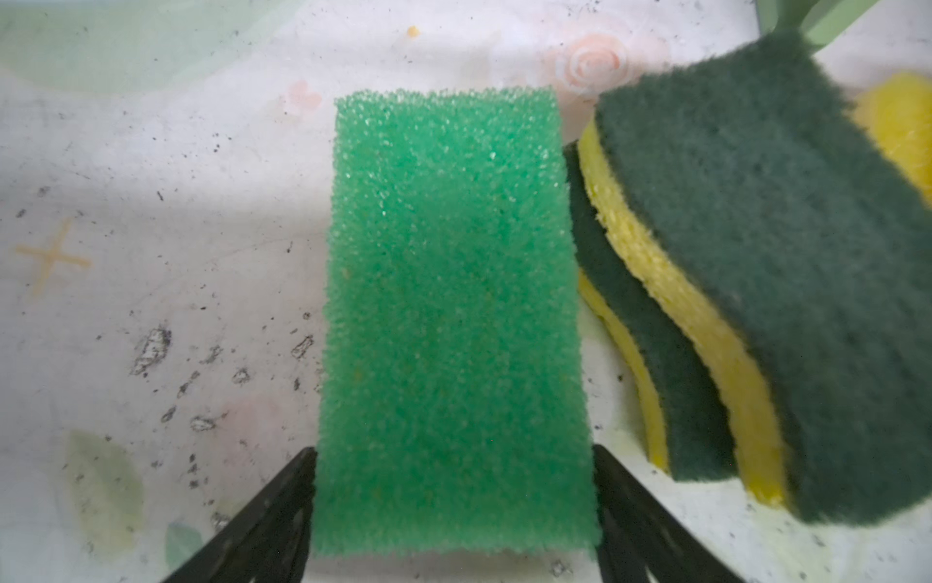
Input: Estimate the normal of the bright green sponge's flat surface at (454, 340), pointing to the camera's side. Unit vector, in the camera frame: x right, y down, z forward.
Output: [0.01, -0.17, -0.98]
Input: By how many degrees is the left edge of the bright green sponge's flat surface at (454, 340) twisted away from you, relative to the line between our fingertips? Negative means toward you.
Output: 2
